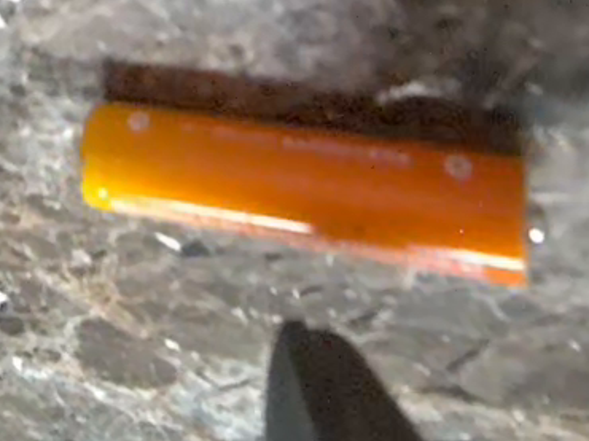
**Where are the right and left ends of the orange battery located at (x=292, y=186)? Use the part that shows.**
(x=526, y=224) and (x=81, y=151)

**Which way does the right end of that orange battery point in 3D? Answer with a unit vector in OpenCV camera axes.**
(0.97, 0.11, -0.21)

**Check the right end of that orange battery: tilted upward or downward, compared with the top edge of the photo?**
Downward.

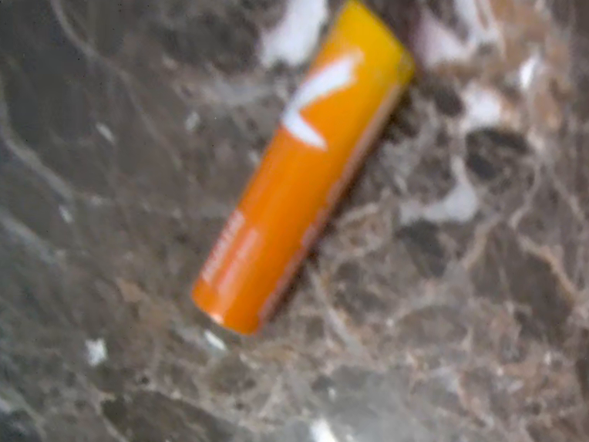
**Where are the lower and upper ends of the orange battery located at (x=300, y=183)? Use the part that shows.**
(x=222, y=325) and (x=387, y=27)

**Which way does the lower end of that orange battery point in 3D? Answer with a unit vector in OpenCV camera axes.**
(-0.54, 0.82, 0.20)

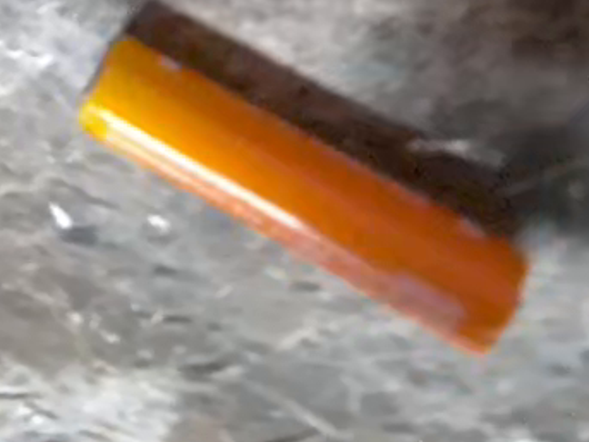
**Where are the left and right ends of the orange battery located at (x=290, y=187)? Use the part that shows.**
(x=97, y=72) and (x=511, y=318)

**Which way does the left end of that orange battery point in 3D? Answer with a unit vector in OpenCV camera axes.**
(-0.87, -0.48, -0.09)

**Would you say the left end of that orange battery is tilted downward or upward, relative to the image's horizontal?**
Upward.

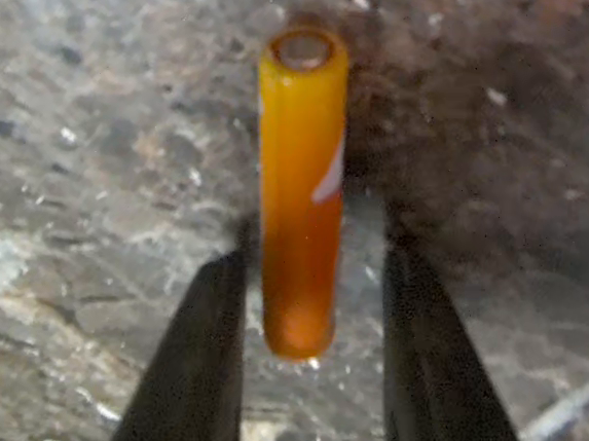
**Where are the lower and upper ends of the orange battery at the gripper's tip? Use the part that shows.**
(x=294, y=359) and (x=307, y=26)

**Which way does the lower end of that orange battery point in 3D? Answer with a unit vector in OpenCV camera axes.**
(-0.02, 0.70, 0.71)

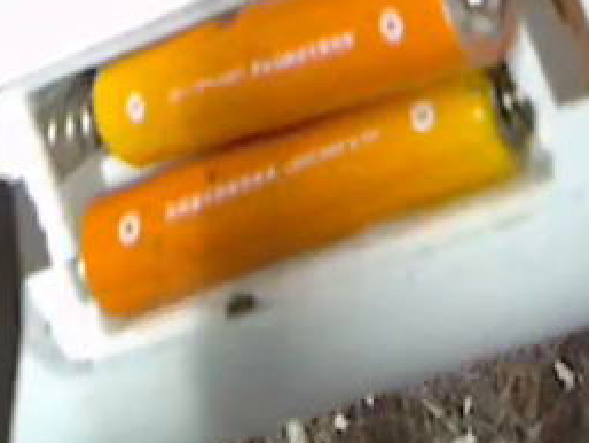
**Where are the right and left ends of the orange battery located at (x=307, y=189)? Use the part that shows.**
(x=525, y=113) and (x=81, y=268)

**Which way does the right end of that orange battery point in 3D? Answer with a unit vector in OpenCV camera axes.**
(0.87, -0.25, -0.42)

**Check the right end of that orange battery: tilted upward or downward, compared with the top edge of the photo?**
Upward.

